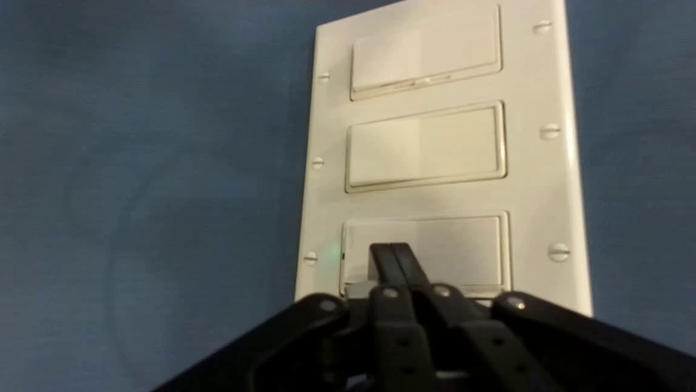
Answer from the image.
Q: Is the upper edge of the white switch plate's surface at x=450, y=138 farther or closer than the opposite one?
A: Farther.
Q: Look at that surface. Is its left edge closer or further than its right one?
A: Further.
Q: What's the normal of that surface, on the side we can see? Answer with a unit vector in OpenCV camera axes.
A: [-0.36, -0.32, -0.88]
